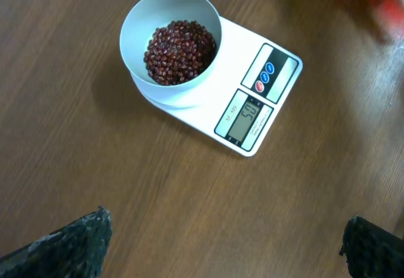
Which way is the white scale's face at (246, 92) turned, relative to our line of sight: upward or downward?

Upward.

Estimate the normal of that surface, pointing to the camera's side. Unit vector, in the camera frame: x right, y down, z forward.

[-0.08, -0.08, -0.99]

